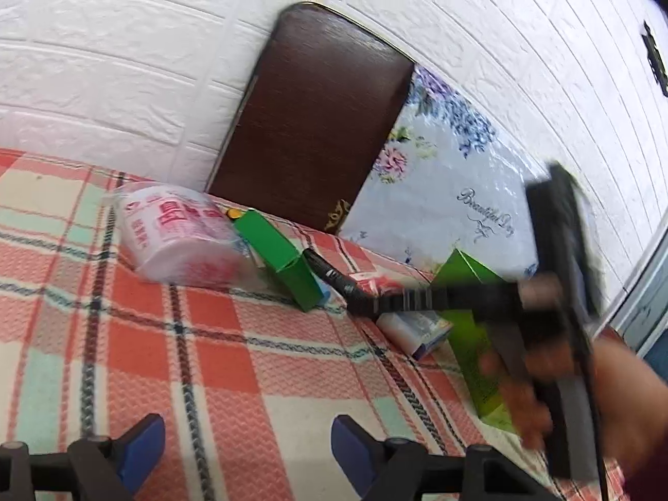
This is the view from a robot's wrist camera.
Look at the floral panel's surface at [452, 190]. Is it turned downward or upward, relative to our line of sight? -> Down.
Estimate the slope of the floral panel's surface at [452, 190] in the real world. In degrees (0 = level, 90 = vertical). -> 89 deg.
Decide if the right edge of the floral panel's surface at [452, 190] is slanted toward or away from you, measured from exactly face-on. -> Away.
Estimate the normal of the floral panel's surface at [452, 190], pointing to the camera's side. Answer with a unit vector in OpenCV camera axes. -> x=0.37, y=0.50, z=-0.78
